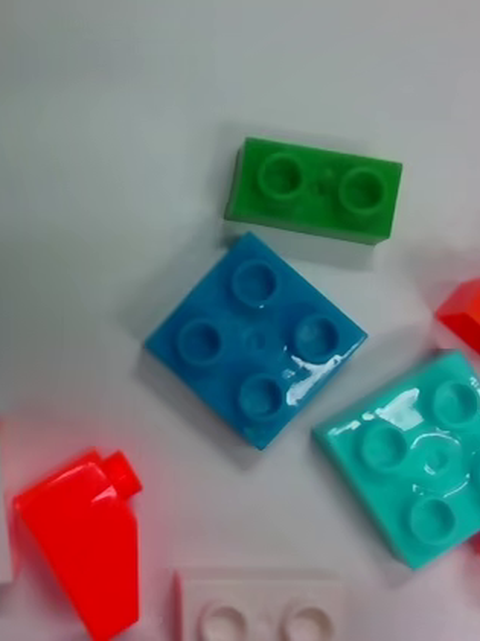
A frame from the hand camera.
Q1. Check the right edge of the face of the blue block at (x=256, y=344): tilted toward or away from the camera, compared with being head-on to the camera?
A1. Away.

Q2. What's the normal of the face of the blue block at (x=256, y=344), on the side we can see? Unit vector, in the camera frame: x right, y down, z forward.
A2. (0.13, -0.03, -0.99)

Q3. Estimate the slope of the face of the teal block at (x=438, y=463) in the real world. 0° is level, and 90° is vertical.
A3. 3 degrees.

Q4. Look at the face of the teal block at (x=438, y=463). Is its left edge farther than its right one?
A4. No.

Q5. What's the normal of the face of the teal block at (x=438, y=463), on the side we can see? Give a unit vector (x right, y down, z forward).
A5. (0.13, -0.06, -0.99)

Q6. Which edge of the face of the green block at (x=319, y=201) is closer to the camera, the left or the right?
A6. Left.

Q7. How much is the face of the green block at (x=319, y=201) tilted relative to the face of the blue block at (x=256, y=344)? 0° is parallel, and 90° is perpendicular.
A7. 1 degree.

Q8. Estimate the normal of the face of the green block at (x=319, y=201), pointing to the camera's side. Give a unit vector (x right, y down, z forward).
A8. (0.11, -0.02, -0.99)

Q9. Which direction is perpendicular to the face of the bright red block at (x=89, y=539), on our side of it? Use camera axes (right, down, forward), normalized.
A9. (0.19, -0.06, -0.98)

